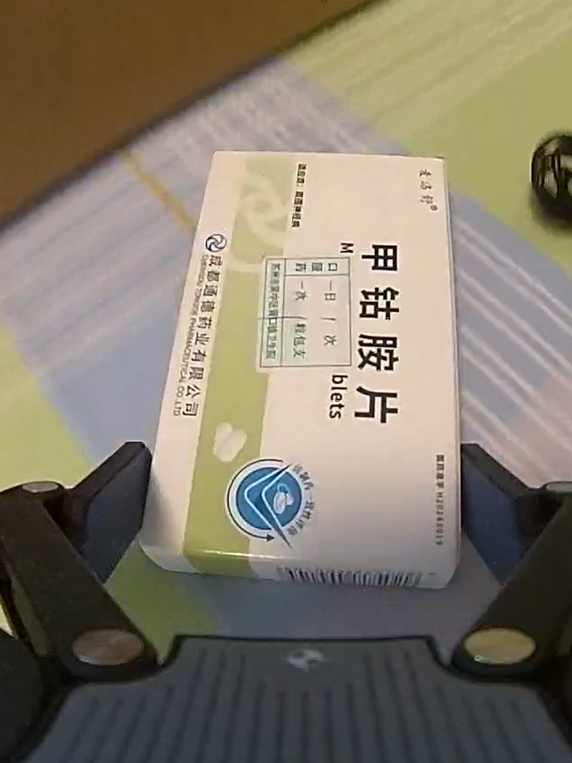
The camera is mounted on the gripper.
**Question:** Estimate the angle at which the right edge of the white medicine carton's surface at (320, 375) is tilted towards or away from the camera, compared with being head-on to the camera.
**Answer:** 1° towards the camera

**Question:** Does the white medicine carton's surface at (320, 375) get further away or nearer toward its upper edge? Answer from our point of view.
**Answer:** further away

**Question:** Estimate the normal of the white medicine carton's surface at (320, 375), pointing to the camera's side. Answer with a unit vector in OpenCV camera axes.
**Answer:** (-0.06, -0.46, -0.89)

